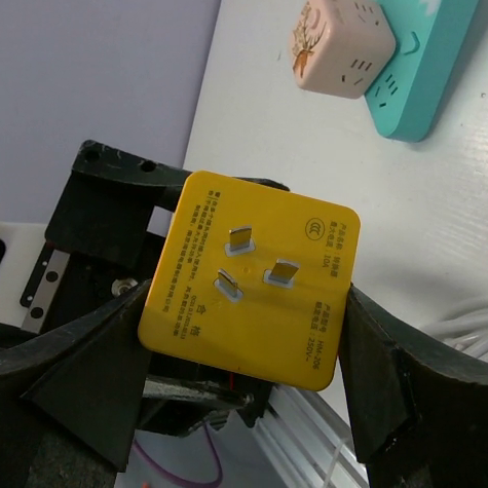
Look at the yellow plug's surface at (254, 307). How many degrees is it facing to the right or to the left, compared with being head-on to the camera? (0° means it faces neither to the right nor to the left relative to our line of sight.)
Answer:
3° right
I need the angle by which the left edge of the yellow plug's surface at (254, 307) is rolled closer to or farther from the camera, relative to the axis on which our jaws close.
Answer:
4° closer
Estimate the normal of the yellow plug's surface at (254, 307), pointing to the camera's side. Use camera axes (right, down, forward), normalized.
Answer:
[0.02, -0.26, -0.96]
